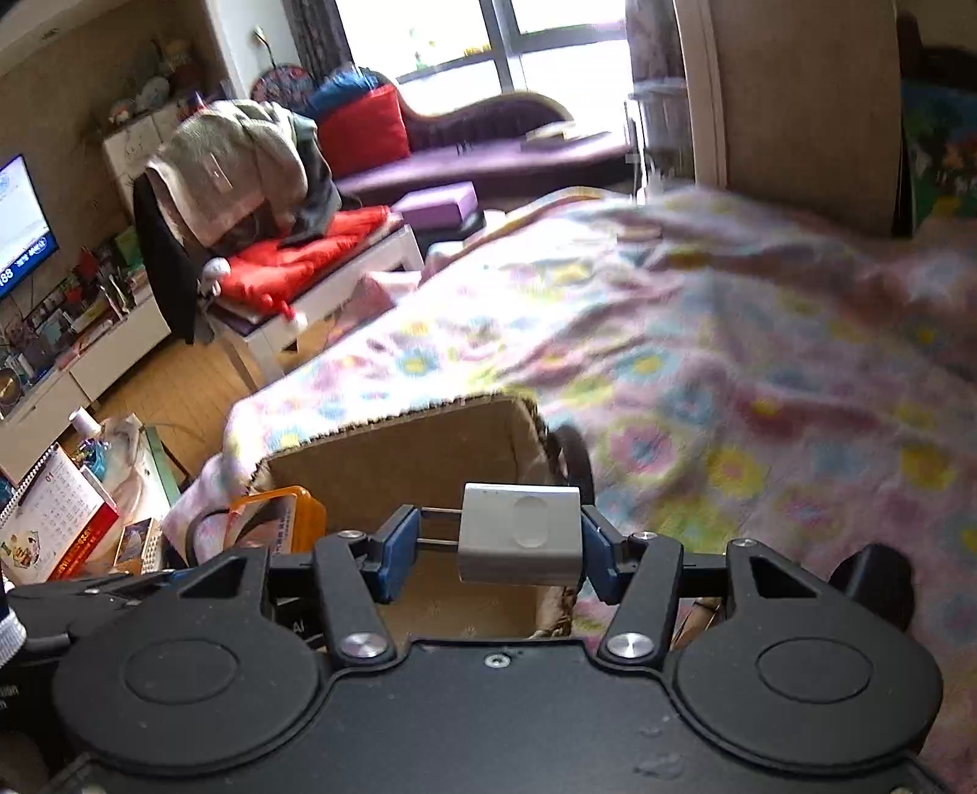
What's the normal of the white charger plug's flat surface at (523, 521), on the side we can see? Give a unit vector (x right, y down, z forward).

x=-0.09, y=-0.66, z=-0.75

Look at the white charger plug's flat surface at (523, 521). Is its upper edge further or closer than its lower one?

Further.

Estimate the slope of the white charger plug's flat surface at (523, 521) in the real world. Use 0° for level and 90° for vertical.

12°.

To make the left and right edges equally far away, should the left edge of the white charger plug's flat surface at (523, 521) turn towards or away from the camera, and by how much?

Turn it towards the camera by 2°.

